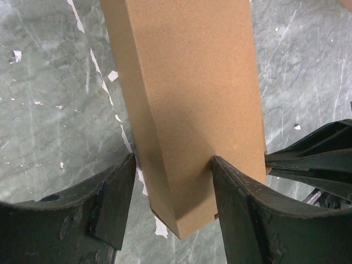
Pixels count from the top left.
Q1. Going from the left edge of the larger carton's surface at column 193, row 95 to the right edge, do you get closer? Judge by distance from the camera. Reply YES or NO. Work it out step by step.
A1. Normal (right, down, forward): x=0.49, y=0.12, z=-0.86
Result: NO

